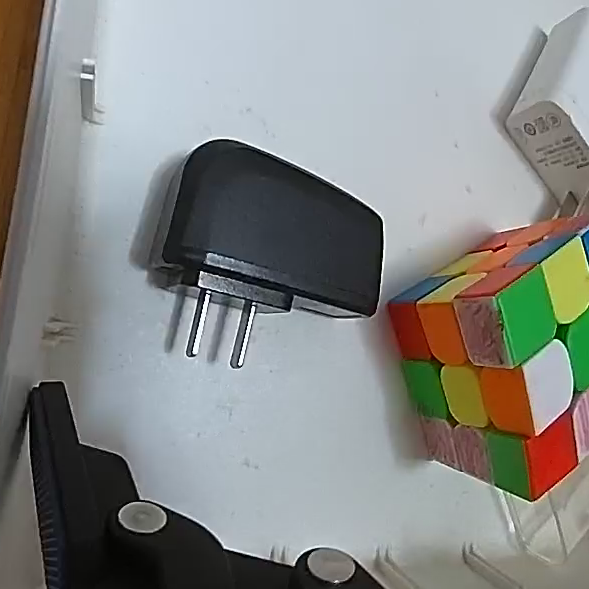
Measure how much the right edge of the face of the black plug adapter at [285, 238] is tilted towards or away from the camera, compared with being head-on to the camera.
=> Away by 27 degrees
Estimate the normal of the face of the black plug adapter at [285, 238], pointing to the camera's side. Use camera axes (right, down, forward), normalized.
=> [0.46, -0.06, -0.88]
